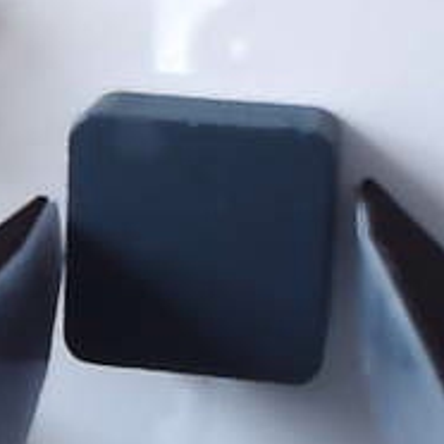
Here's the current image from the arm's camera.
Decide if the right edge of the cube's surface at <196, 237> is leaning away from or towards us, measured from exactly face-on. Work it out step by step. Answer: Normal (right, down, forward): (-0.15, 0.32, -0.93)
Result: towards
